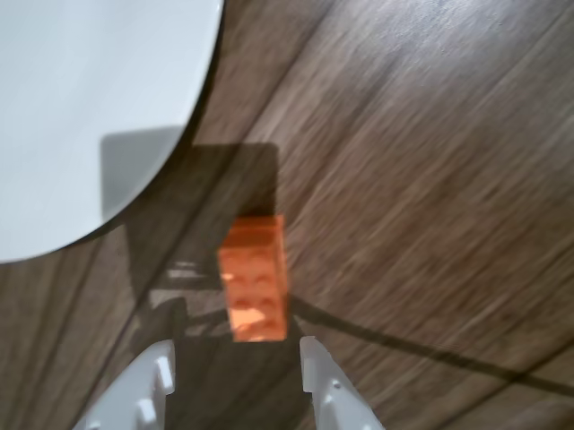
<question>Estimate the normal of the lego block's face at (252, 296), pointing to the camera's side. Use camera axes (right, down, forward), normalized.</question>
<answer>(-0.04, 0.30, -0.95)</answer>
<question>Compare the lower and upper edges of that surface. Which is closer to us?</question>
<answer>Upper.</answer>
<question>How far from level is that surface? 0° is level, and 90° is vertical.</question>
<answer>2°.</answer>
